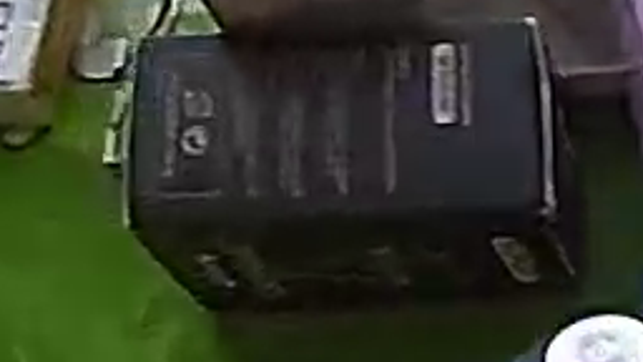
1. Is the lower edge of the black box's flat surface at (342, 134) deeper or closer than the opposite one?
Closer.
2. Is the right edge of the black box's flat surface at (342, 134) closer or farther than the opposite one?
Closer.
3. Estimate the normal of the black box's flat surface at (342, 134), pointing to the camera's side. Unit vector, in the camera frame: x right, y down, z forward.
(-0.29, -0.40, -0.87)
